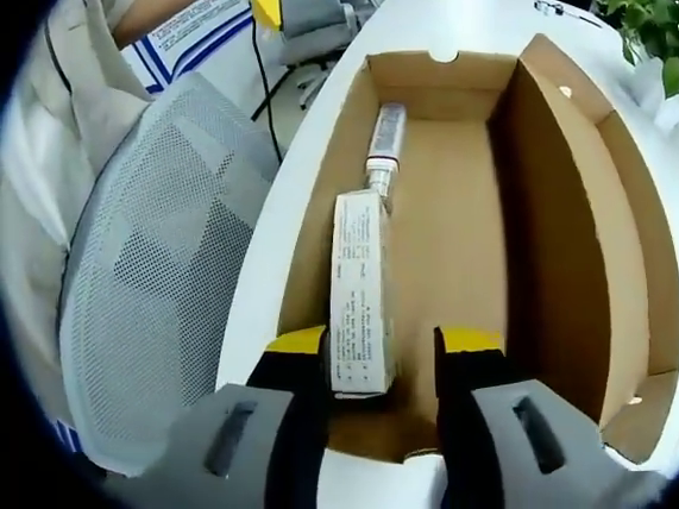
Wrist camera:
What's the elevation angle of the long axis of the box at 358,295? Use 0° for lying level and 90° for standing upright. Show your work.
Ends: upper 358,190; lower 361,398
Axis, lower to upper (right, down, forward): x=0.04, y=-0.88, z=0.47
Up: x=-0.31, y=-0.36, z=-0.88
Result: 6°.

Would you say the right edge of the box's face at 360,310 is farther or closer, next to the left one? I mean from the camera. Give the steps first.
Normal (right, down, forward): x=-0.24, y=-0.47, z=-0.85
Result: Closer.

